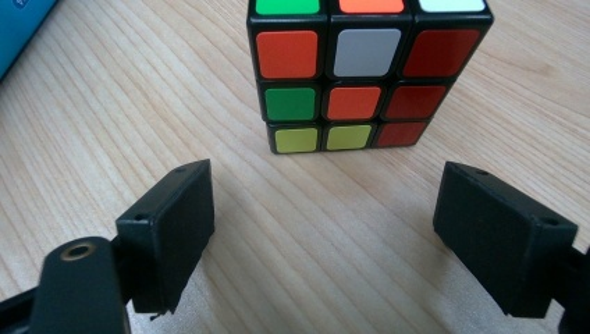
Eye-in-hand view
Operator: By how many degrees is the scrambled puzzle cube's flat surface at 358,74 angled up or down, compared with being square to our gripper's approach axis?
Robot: 44 degrees down
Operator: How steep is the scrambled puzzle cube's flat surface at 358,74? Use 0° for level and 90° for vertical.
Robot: 89 degrees
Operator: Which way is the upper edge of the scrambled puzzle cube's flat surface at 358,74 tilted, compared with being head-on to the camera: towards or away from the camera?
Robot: towards
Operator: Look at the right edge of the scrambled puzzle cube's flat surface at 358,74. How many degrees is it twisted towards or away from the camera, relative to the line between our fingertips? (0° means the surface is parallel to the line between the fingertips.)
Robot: 2 degrees away
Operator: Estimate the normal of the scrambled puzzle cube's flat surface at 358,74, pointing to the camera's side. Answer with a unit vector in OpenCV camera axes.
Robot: [0.03, 0.87, -0.49]
